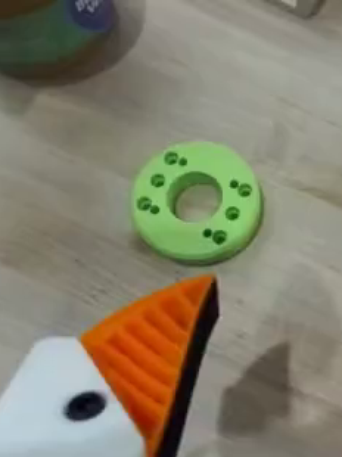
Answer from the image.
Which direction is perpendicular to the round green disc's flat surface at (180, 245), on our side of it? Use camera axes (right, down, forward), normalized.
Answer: x=-0.20, y=-0.34, z=-0.92
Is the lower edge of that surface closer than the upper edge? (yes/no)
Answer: Yes.
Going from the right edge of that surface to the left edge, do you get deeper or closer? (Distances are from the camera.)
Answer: Deeper.
